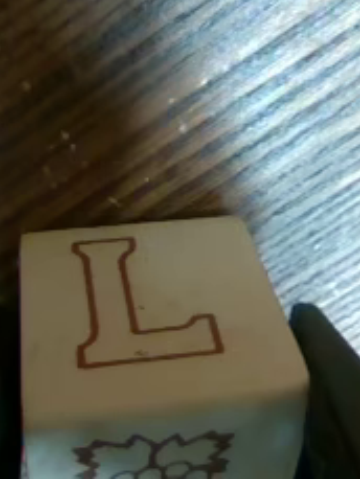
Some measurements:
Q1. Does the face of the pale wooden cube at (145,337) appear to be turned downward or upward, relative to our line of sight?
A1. Up

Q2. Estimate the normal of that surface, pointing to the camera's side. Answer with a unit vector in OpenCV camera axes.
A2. x=0.08, y=-0.69, z=-0.72

